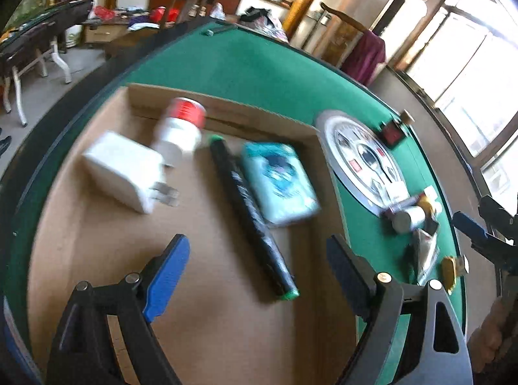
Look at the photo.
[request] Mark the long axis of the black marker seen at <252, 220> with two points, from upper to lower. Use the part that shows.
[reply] <215, 137> and <291, 300>
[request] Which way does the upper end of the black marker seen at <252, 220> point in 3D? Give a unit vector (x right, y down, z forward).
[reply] x=-0.42, y=-0.85, z=0.30
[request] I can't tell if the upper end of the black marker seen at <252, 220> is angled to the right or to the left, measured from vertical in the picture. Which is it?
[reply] left
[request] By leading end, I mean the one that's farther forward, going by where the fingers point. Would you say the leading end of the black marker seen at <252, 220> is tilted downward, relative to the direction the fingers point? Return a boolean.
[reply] false
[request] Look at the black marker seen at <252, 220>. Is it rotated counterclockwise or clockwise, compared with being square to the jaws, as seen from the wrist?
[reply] CCW
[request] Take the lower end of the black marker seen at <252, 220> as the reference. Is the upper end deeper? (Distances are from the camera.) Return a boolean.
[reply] true
